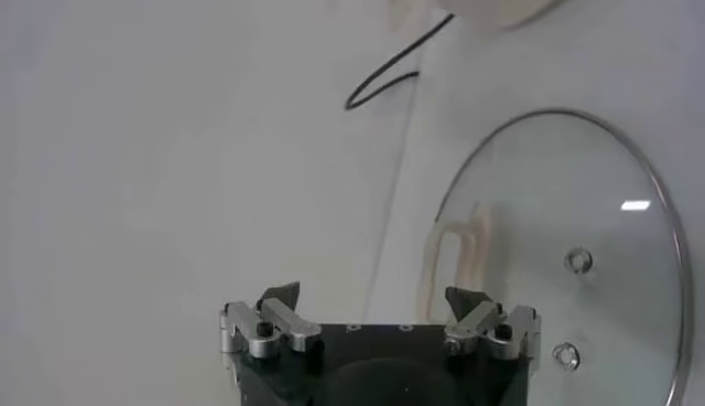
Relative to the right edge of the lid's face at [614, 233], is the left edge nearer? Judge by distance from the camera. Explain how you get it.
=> Normal (right, down, forward): x=-0.95, y=-0.21, z=-0.21
Result: no
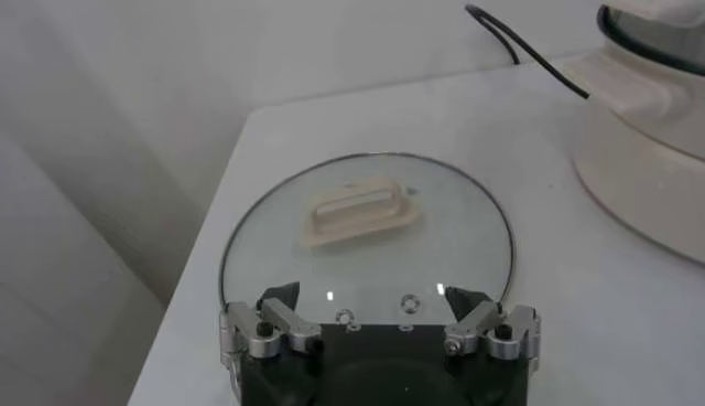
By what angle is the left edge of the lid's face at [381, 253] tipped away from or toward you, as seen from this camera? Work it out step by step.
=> Normal (right, down, forward): x=-0.15, y=-0.73, z=-0.66
Result: away by 7°
